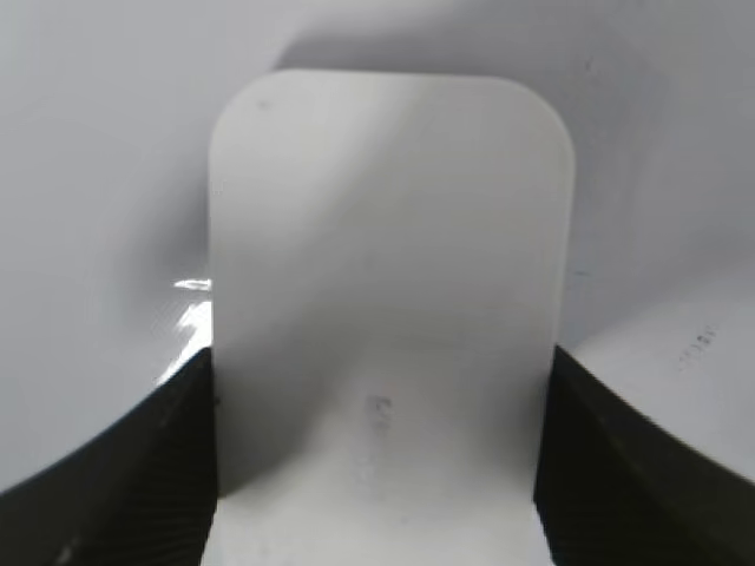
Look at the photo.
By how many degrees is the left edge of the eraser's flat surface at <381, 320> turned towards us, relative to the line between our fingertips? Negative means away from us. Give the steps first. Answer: Normal (right, down, forward): [0.00, 0.22, -0.97]
Line between the fingertips: [1.00, -0.01, 0.02]
Result: -1
